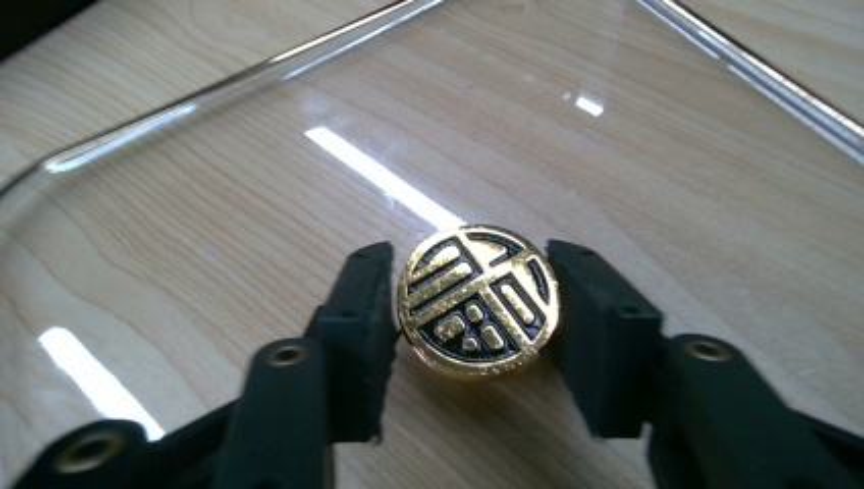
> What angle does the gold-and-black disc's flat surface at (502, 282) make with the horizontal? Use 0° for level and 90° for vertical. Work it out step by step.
Normal (right, down, forward): (-0.02, -0.46, -0.89)
Up: (-0.10, -0.46, -0.88)
Result: 5°
